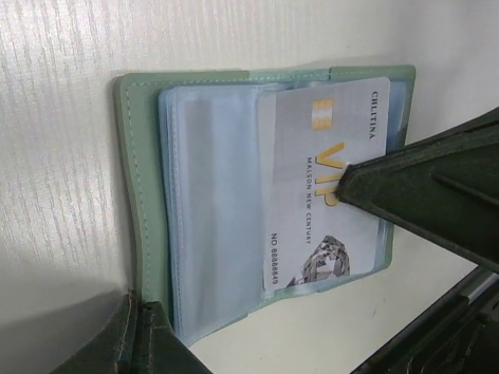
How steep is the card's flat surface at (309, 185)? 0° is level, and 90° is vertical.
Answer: 9 deg
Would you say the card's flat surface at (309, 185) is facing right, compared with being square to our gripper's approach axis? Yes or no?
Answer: Yes
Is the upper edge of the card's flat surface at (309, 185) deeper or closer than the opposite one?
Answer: Closer
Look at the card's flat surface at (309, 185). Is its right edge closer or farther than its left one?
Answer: Farther
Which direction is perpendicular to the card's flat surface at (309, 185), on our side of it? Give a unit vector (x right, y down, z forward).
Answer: [0.62, 0.15, -0.77]
